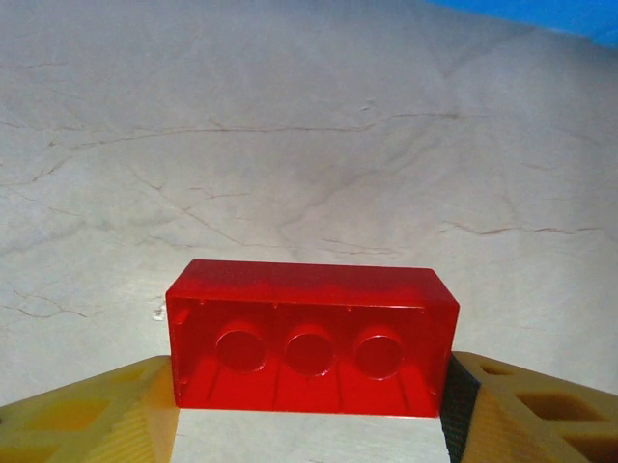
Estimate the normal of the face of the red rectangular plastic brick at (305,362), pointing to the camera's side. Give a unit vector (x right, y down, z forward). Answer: (0.00, 0.23, -0.97)
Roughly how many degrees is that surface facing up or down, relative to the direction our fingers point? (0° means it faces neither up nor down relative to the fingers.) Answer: Up by 13°
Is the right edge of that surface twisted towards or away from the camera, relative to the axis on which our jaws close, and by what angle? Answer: 0°
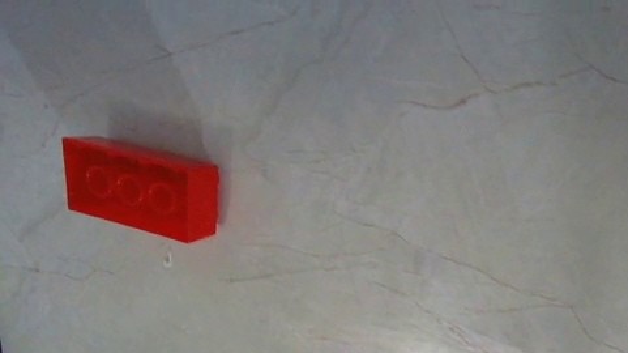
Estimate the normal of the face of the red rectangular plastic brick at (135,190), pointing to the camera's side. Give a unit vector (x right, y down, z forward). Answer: (-0.42, 0.01, -0.91)
